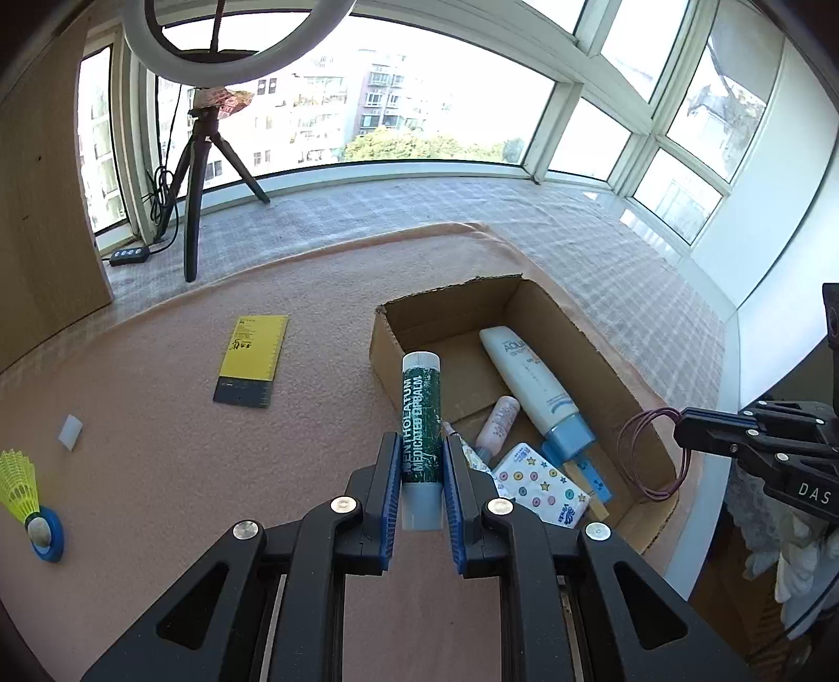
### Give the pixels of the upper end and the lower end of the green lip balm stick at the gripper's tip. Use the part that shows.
column 421, row 351 and column 420, row 530

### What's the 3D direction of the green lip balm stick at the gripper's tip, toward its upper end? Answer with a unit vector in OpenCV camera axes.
(0.01, -0.87, 0.48)

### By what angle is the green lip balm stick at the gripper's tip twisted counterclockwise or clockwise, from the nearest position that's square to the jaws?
1° clockwise

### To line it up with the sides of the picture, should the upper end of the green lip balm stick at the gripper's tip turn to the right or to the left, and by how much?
0°

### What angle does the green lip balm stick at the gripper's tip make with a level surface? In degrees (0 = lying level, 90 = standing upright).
12°

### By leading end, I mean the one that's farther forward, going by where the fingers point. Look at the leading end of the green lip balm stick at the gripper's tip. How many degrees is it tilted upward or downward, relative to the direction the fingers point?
49° upward

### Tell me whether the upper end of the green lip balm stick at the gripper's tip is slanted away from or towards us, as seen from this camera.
away from us

